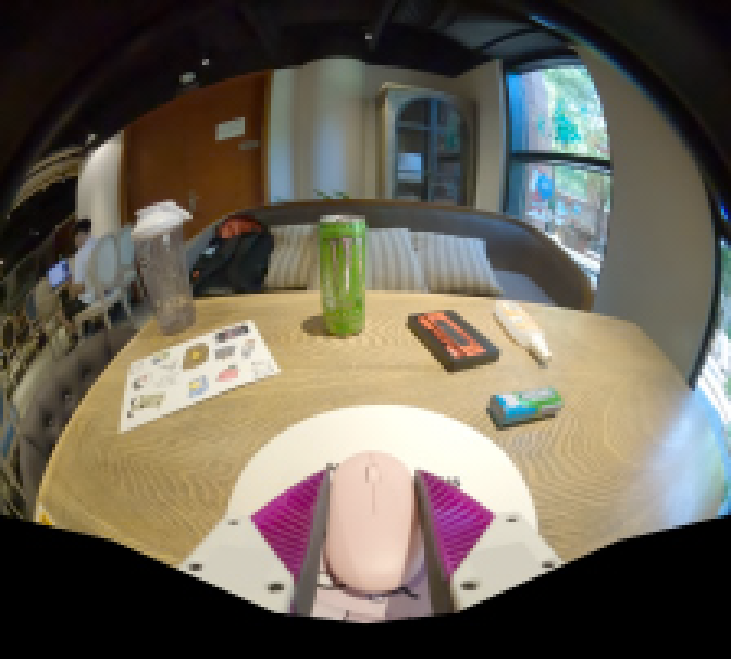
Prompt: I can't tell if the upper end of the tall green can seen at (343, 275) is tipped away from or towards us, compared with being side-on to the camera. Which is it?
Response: towards

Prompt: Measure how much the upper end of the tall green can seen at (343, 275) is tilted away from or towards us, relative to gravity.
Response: 0°

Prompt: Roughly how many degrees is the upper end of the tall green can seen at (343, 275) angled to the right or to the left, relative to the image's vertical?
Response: left by 1°

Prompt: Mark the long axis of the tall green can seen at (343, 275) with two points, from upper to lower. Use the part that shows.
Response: (342, 215) and (344, 334)

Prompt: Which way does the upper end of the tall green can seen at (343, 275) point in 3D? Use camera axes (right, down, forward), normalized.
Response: x=0.02, y=-0.87, z=-0.49

